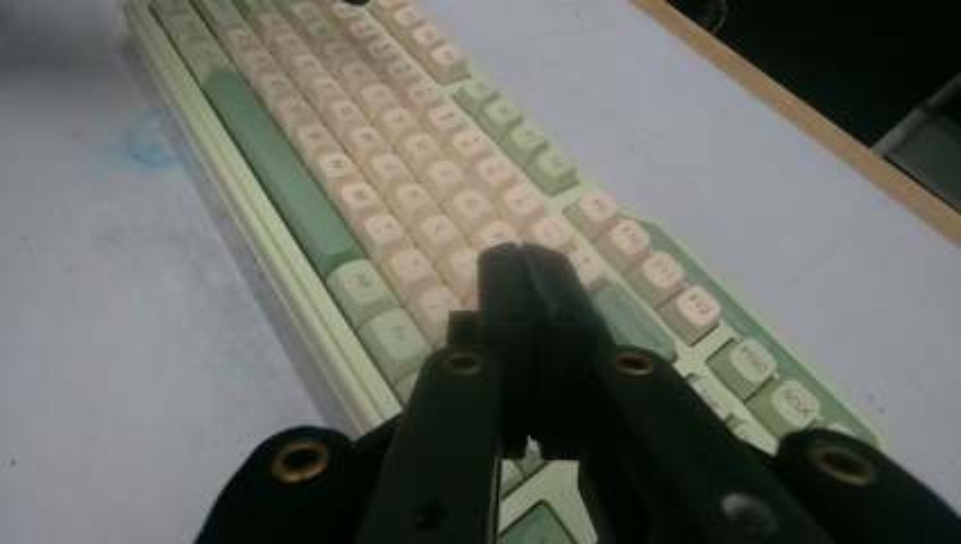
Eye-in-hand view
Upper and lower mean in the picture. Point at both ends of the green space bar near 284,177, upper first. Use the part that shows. 215,72 and 344,268
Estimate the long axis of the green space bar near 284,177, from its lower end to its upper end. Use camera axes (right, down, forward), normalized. (-0.58, -0.73, 0.37)
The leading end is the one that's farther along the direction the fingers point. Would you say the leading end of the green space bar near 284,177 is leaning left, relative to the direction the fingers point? Yes
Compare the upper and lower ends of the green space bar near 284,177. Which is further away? The upper end
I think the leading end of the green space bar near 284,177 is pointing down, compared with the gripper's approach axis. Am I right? No
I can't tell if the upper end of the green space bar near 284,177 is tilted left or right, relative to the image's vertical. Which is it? Left
